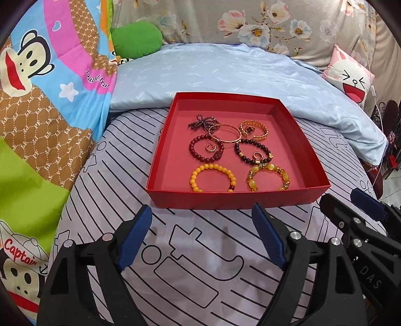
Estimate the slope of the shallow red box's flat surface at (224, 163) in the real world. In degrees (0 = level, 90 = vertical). 0°
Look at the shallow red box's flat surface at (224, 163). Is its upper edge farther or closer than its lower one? farther
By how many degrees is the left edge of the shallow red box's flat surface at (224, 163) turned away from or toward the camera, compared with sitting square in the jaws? away from the camera by 1°
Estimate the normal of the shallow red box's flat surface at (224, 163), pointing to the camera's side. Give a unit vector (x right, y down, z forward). [0.00, -0.63, -0.77]
